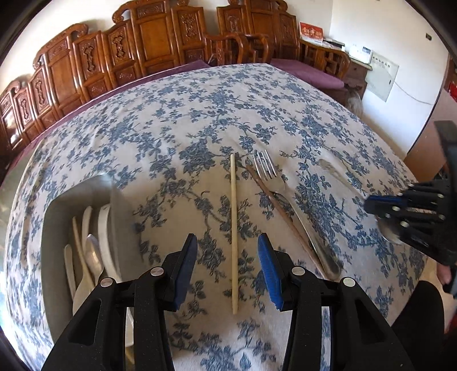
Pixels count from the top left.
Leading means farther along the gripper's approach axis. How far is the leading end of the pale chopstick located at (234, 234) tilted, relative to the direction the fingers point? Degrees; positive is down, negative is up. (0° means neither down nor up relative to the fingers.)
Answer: -41
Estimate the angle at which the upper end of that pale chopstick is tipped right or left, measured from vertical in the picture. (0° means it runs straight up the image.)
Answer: 1 deg left.
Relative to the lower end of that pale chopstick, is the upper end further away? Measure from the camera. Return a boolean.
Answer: True
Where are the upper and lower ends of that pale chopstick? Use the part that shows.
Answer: (232, 153) and (235, 314)
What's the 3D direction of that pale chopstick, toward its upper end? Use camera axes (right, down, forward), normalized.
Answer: x=0.00, y=-0.80, z=0.60
